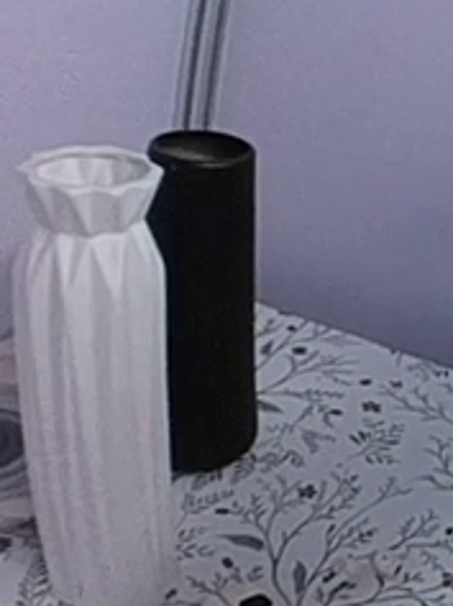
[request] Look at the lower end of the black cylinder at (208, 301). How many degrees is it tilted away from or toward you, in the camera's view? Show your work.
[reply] Ends: lower (220, 470); upper (210, 132)
Axis, upper to lower (right, down, forward): [0.02, 0.92, 0.40]
Result: 24 deg away
